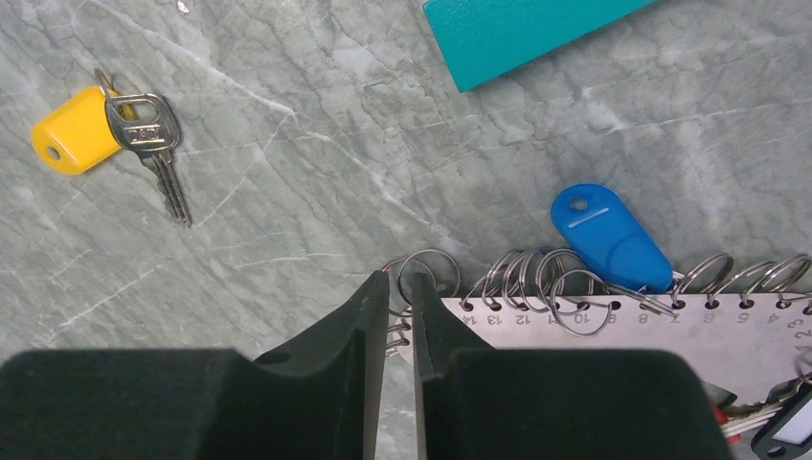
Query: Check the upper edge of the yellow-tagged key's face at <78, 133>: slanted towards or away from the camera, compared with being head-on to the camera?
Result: Towards.
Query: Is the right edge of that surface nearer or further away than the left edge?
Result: Nearer.
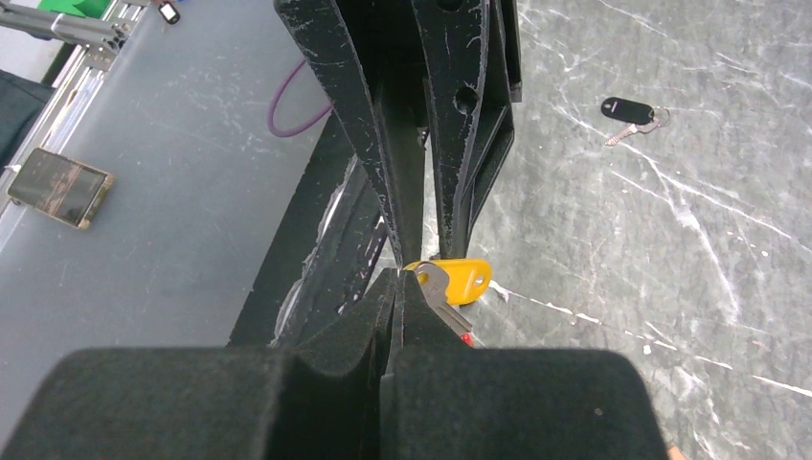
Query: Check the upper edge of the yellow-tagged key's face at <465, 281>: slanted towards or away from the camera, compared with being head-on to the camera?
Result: Towards.
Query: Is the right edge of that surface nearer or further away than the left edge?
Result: Further away.
